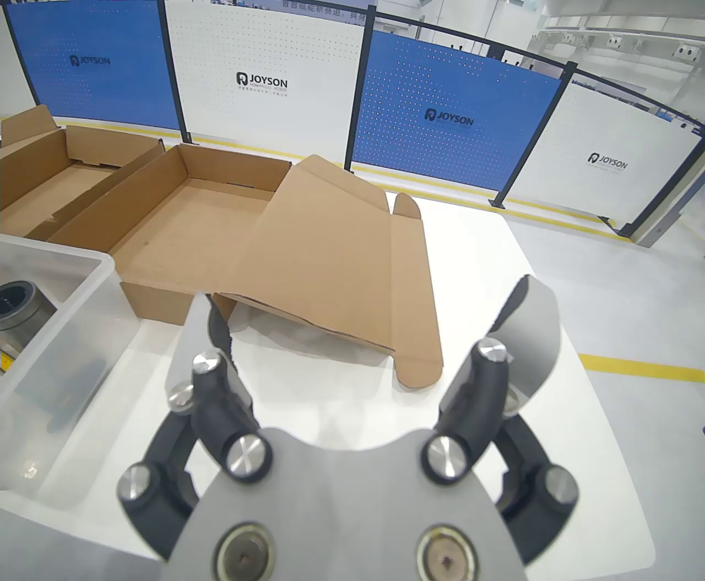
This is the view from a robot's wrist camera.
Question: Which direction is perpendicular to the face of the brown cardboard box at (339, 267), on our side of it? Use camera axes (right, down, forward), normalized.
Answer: x=0.42, y=-0.57, z=-0.70

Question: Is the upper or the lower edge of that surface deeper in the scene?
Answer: Upper.

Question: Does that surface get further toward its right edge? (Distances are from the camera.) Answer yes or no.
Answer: Yes.

